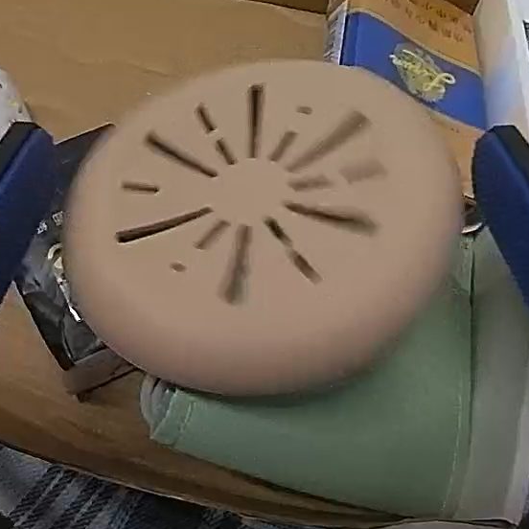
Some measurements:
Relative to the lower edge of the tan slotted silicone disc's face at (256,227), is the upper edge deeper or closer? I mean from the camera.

deeper

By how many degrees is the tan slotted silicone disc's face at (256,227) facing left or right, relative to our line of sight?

left by 6 deg

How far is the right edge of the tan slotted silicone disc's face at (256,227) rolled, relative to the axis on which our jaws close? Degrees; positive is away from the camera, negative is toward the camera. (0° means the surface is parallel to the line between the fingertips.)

-5

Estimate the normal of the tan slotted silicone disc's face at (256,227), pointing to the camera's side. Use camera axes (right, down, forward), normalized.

x=-0.08, y=-0.36, z=-0.93

